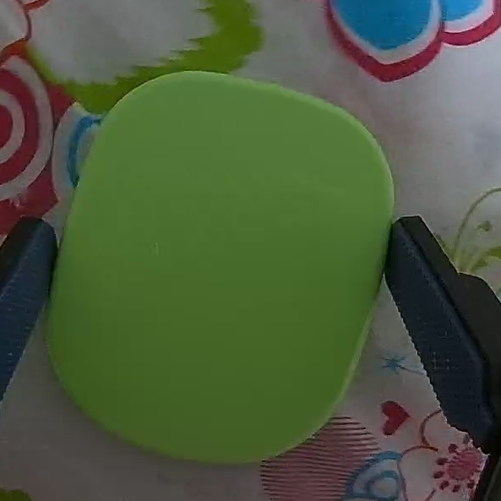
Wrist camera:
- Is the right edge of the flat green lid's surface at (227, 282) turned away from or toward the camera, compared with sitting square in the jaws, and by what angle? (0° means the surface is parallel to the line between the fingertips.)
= toward by 2°
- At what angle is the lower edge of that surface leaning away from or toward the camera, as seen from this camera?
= away by 5°
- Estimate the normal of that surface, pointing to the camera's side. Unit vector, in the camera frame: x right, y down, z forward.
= (0.03, 0.03, -1.00)
